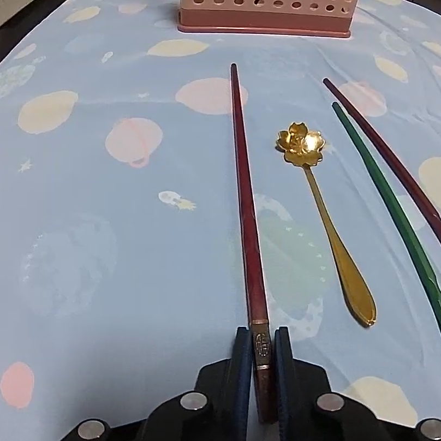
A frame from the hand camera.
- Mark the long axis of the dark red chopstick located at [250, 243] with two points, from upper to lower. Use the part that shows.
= [233, 64] and [269, 422]
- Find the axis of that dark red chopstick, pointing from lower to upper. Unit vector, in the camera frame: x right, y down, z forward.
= x=-0.03, y=-0.80, z=0.60
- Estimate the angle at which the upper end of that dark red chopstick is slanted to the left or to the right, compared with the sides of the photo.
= 6 deg to the left
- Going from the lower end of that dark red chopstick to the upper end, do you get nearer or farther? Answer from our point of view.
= farther
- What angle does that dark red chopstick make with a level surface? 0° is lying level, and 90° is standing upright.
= 2 deg
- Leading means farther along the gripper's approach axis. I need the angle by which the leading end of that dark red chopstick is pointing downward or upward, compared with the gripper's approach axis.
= 43 deg upward
